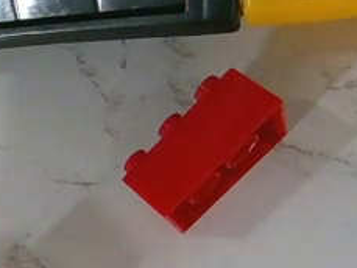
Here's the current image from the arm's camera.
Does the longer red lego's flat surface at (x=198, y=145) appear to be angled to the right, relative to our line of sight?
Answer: Nope.
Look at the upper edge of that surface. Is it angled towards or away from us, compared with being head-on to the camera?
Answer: Away.
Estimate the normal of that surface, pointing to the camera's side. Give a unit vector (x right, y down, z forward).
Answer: x=-0.19, y=-0.31, z=-0.93
